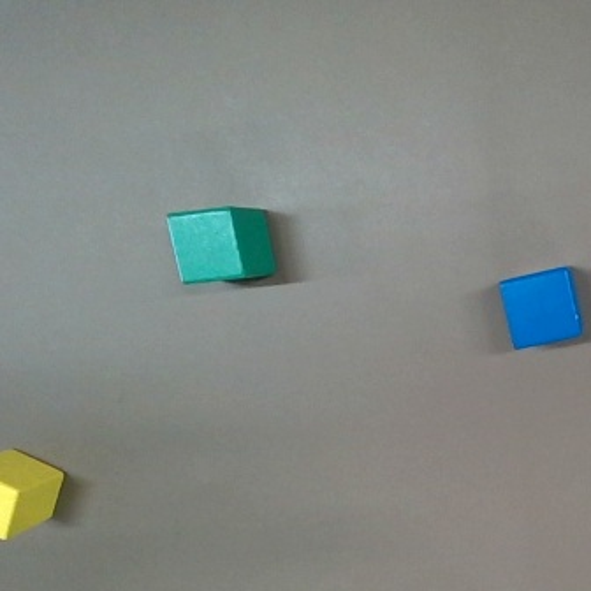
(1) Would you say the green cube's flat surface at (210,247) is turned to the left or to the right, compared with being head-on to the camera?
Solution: left
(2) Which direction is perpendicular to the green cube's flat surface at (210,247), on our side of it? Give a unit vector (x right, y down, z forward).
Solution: (-0.42, 0.09, -0.90)
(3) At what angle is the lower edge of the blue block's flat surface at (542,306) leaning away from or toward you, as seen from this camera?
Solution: away by 5 degrees
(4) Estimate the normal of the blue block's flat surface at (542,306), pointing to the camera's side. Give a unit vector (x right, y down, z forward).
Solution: (-0.45, 0.09, -0.89)
